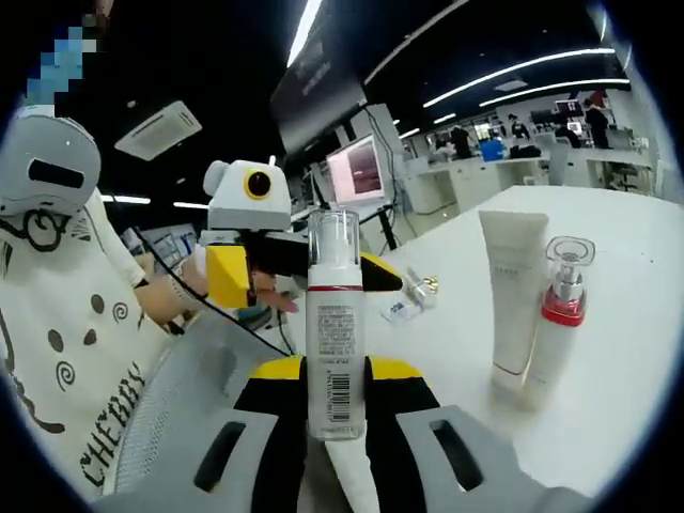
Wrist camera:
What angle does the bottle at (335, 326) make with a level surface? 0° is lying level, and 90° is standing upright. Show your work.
Ends: upper (335, 211); lower (335, 439)
Axis, lower to upper (right, down, forward): x=0.00, y=-0.96, z=0.27
Up: x=-0.35, y=-0.89, z=-0.28
Result: 52°

